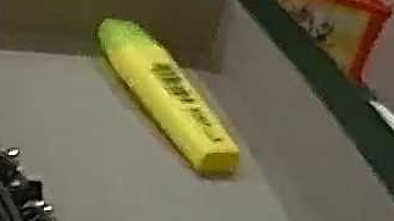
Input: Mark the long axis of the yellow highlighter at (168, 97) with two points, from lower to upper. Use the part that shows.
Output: (232, 175) and (101, 21)
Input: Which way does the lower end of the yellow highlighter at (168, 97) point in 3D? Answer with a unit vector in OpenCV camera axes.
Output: [0.50, 0.60, -0.62]
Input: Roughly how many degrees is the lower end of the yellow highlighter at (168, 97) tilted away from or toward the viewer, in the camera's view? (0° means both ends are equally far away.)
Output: 41 degrees toward
